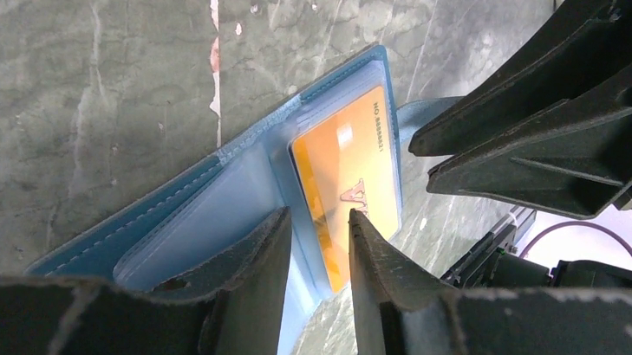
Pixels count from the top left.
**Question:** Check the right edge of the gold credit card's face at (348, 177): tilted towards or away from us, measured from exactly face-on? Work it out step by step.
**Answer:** Normal (right, down, forward): x=0.68, y=0.29, z=-0.68
Result: Away from us

